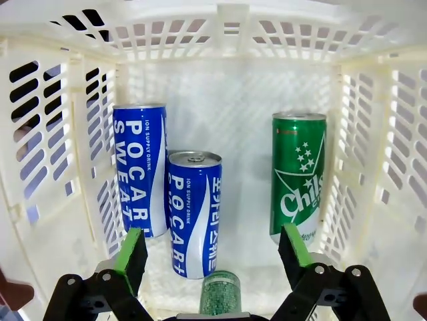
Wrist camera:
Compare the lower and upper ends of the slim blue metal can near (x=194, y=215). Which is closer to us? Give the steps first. Ends: upper (x=196, y=151); lower (x=192, y=278)
Axis, lower to upper (right, down, forward): (0.06, -0.96, -0.29)
Result: Upper.
